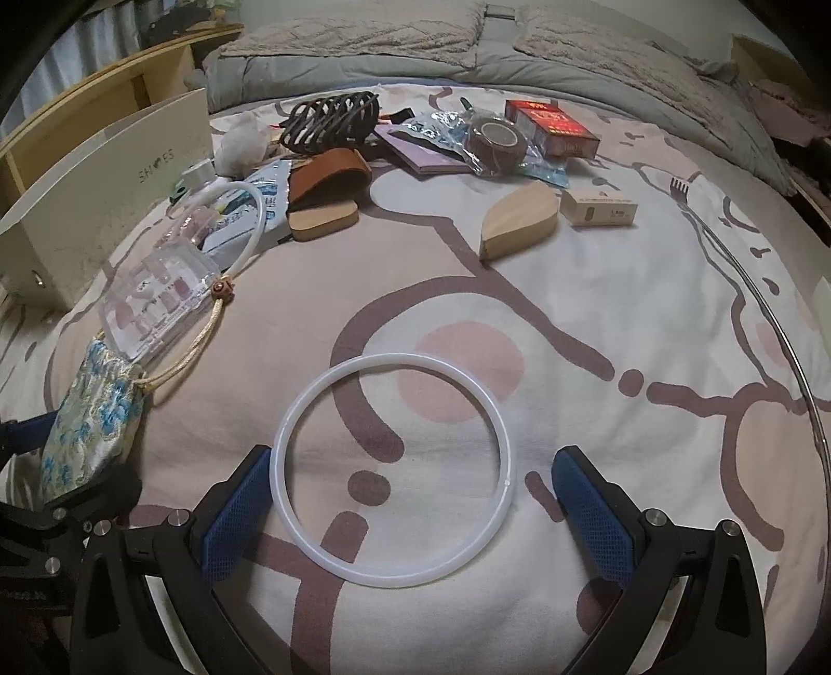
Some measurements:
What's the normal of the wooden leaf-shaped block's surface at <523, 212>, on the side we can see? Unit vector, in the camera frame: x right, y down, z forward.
x=-0.03, y=-0.61, z=-0.79

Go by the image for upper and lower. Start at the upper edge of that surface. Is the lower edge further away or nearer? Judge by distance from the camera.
Nearer.

